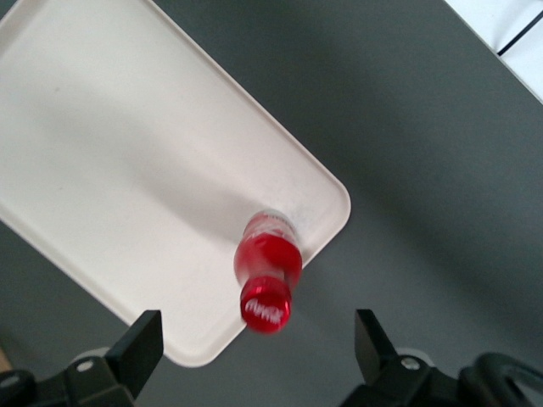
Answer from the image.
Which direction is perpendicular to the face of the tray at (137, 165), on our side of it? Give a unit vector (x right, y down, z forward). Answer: x=0.03, y=0.13, z=-0.99
